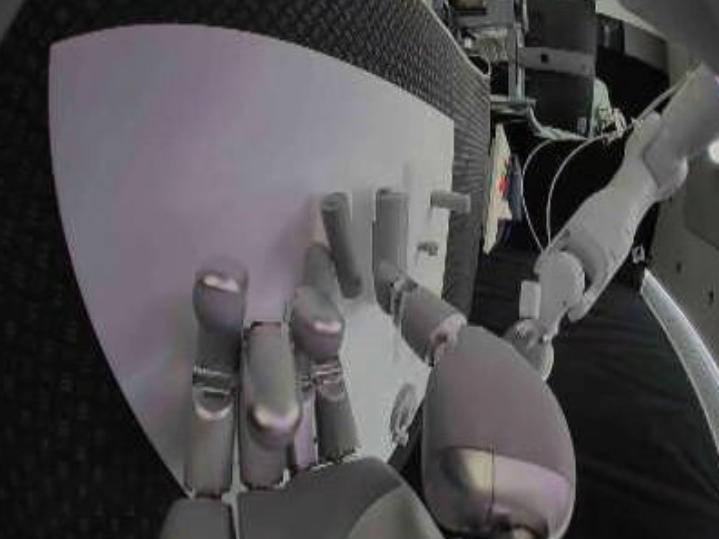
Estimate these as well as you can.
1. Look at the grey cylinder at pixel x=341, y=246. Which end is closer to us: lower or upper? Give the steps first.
Ends: lower x=352, y=298; upper x=330, y=194
Axis, upper to lower (right, down, forward): x=0.17, y=0.78, z=0.61
Result: upper
